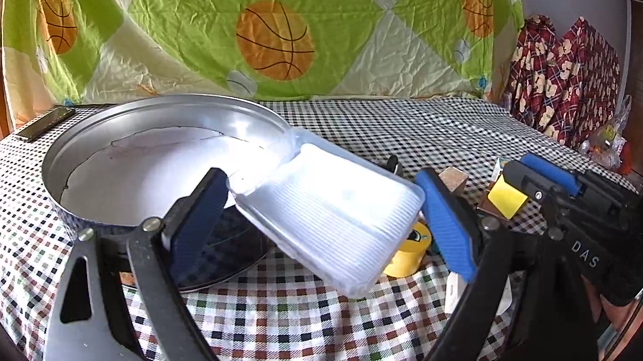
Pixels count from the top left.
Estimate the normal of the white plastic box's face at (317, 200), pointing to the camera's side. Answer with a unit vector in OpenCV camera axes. x=-0.01, y=-0.55, z=-0.84
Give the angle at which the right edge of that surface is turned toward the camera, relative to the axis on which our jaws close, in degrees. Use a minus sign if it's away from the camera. 1
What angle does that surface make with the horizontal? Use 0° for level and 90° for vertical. 22 deg
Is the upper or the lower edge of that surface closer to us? The lower edge
